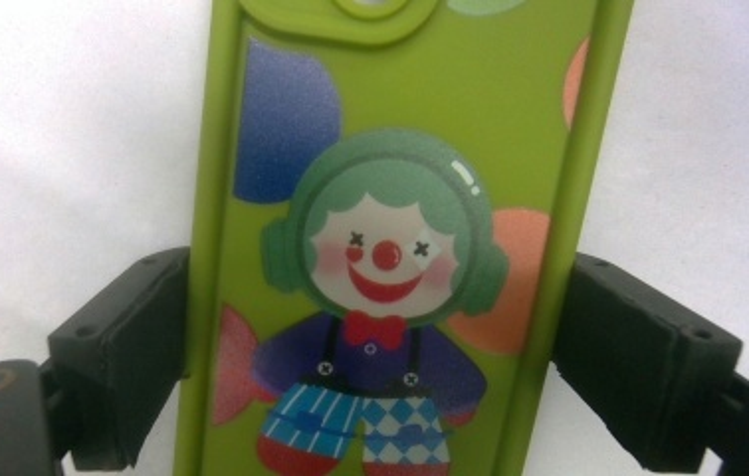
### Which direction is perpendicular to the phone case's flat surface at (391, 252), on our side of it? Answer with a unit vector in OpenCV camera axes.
[0.07, 0.14, -0.99]

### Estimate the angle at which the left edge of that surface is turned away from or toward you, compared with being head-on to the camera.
6 degrees toward me

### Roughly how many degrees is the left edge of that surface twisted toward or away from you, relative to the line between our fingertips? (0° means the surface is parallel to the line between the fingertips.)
2 degrees away from me

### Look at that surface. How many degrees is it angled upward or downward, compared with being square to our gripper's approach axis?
10 degrees upward

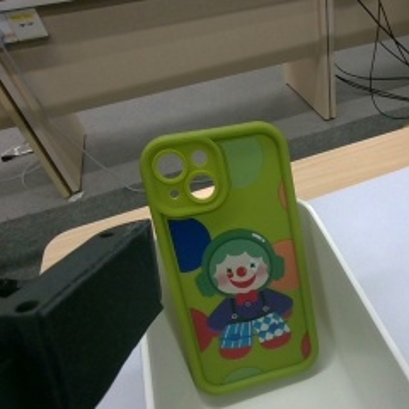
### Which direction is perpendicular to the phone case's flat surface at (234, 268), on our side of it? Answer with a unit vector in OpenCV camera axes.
[-0.03, 0.20, -0.98]

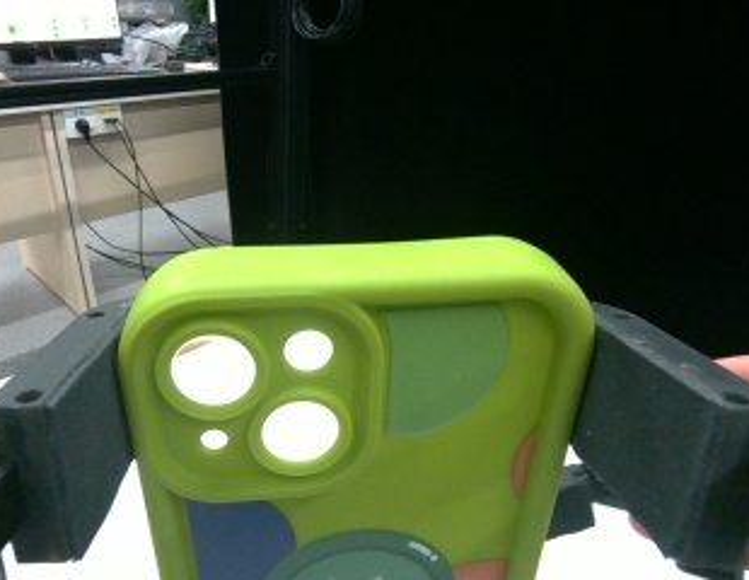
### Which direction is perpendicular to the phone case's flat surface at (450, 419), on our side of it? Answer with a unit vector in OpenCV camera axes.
[0.19, 0.33, -0.93]

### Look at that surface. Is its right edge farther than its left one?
Yep

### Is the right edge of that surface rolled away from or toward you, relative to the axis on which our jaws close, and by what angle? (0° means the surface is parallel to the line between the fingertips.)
4 degrees away from me

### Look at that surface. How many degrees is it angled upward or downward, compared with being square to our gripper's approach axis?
2 degrees downward

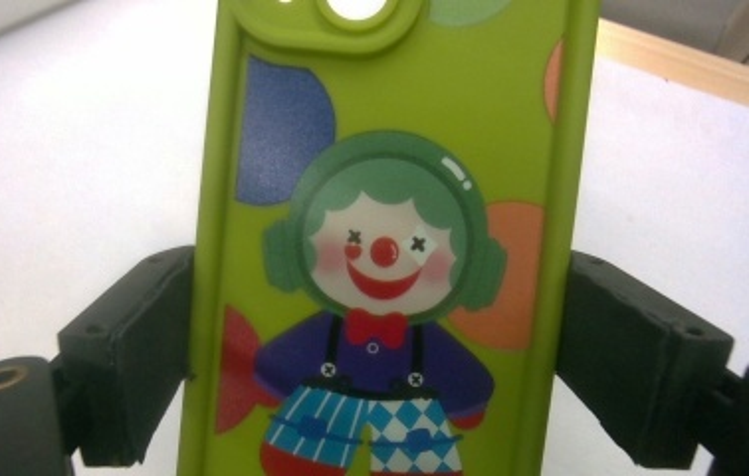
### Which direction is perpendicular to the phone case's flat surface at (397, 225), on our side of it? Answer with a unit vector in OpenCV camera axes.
[0.05, 0.03, -1.00]

